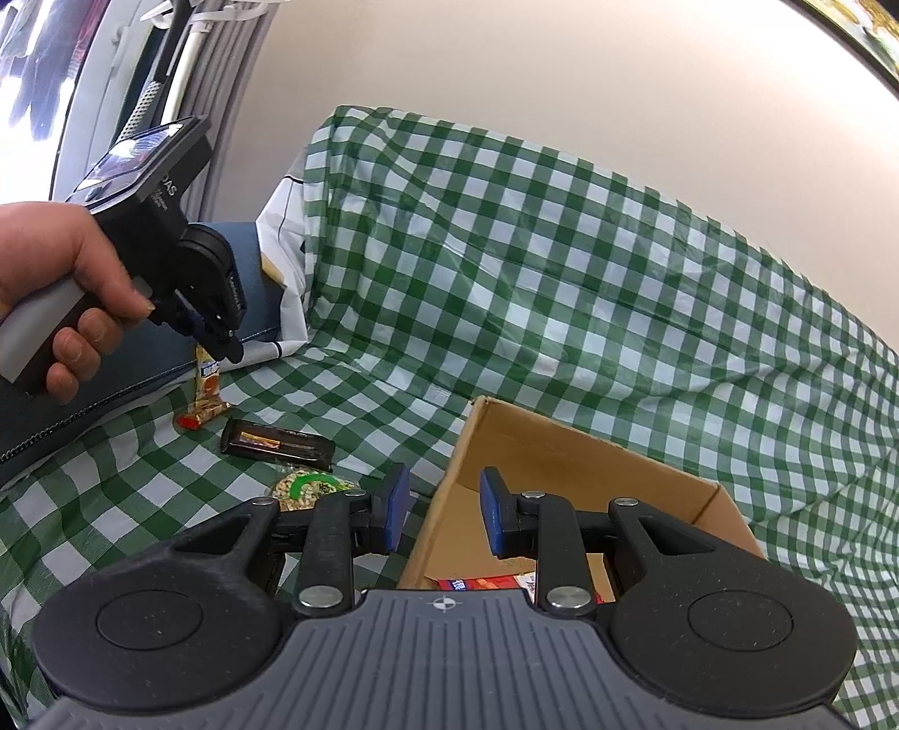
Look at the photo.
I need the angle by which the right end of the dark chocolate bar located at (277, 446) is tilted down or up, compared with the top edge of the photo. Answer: 11° down
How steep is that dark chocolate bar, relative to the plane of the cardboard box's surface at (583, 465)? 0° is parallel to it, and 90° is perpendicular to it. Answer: 27°
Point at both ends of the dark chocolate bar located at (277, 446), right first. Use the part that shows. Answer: (334, 456) and (221, 434)
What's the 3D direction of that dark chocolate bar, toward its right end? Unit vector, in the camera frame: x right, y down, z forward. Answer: x=0.91, y=0.21, z=0.36
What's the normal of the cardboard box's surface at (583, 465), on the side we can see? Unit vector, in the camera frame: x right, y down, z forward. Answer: x=-0.19, y=0.30, z=-0.93
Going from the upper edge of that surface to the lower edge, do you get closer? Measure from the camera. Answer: no
